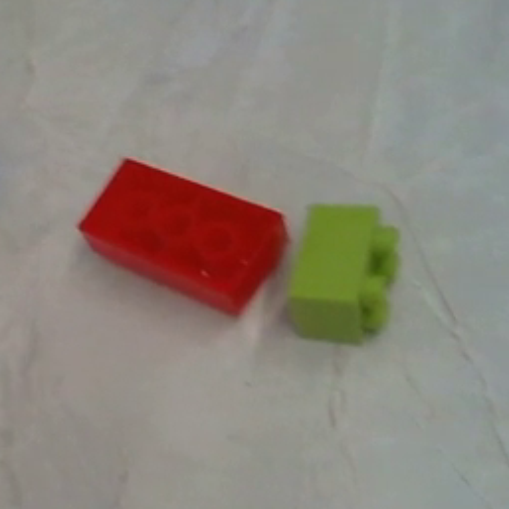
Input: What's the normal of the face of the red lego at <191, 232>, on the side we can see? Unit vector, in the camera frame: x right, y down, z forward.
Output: [-0.21, -0.41, -0.89]
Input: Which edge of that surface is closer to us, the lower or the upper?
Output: the lower edge
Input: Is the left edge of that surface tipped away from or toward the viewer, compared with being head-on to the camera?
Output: away from the viewer
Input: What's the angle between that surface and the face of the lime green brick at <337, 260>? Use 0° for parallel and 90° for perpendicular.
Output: 5°
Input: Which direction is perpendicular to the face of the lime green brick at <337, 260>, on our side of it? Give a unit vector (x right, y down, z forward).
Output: [-0.15, -0.45, -0.88]
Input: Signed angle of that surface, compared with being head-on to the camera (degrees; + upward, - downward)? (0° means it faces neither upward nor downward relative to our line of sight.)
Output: 26
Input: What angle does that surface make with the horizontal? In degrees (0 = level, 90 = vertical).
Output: 2°
